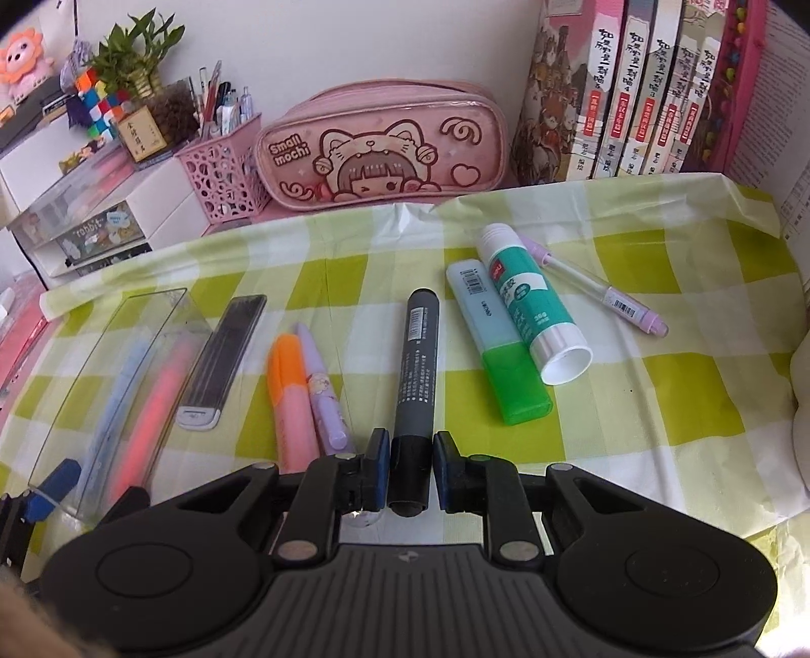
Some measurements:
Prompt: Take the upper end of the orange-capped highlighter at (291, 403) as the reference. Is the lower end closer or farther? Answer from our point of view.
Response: Closer

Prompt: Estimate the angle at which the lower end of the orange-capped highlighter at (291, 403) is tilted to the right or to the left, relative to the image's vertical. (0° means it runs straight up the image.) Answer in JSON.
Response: {"direction": "right", "degrees": 8}

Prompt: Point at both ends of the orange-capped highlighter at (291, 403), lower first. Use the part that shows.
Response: (302, 471) and (283, 334)

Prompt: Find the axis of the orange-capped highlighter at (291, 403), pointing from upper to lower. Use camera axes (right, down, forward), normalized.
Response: x=0.30, y=0.64, z=-0.71

